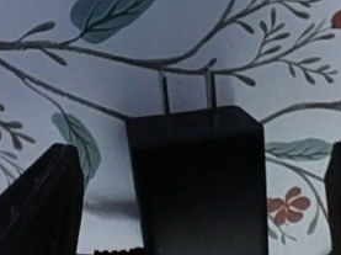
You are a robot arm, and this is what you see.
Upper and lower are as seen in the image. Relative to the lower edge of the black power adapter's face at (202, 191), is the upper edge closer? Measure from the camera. Yes.
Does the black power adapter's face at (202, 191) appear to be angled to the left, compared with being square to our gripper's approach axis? No.
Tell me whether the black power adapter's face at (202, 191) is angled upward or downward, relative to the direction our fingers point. Up.
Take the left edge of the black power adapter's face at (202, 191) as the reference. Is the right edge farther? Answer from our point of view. Yes.
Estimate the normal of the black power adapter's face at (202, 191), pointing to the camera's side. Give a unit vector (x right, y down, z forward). [0.12, 0.35, -0.93]
